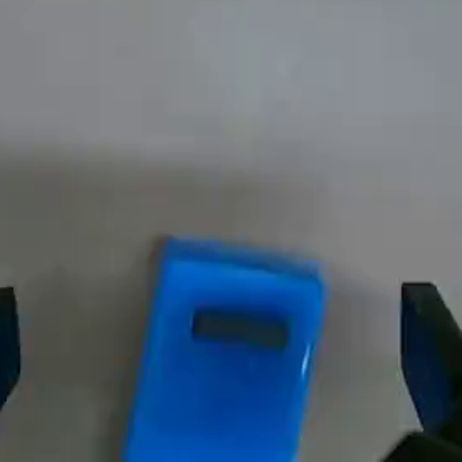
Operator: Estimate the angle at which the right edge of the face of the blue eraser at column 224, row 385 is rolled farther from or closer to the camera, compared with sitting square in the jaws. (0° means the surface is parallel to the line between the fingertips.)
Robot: 1 deg farther
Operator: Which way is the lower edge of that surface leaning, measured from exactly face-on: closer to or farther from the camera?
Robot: Farther
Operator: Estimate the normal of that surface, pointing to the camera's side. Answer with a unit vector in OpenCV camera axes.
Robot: x=-0.01, y=0.27, z=-0.96
